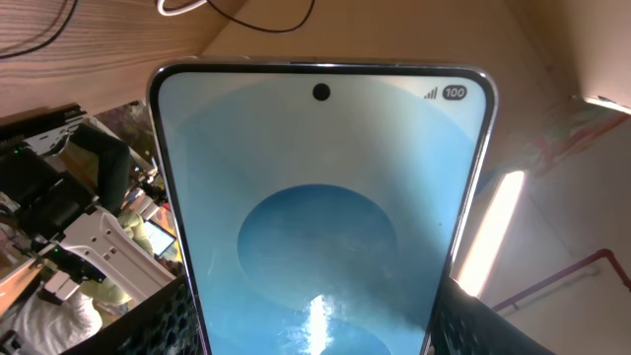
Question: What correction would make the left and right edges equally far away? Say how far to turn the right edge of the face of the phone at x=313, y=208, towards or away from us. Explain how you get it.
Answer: Normal (right, down, forward): (-0.03, 0.46, -0.89)
Result: turn it 3° away from us

